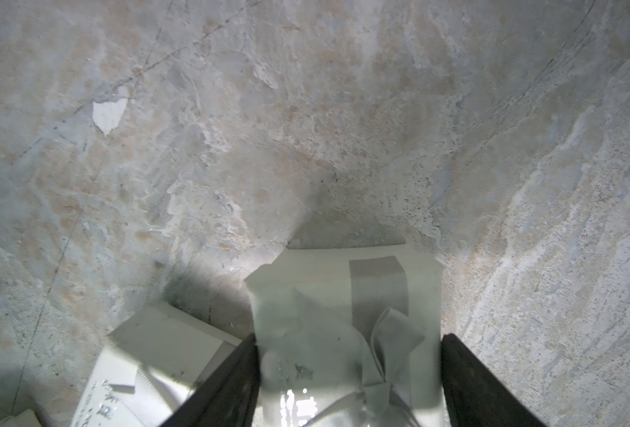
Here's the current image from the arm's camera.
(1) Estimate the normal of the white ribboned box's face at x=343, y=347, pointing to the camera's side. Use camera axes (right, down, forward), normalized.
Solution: [-0.12, 0.04, -0.99]
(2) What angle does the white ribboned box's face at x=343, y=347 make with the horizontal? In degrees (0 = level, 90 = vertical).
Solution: 6 deg.
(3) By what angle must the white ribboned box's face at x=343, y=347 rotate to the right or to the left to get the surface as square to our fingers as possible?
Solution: Turn it 1 deg left.
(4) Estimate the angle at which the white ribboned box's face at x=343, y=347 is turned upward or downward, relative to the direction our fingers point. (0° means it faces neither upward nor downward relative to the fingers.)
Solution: 25 deg up.
